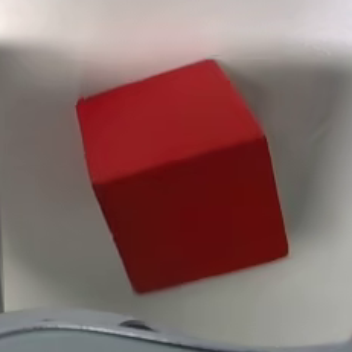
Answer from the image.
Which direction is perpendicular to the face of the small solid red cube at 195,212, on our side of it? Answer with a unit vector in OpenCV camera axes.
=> [0.23, 0.57, -0.79]
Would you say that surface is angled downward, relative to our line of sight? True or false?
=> true
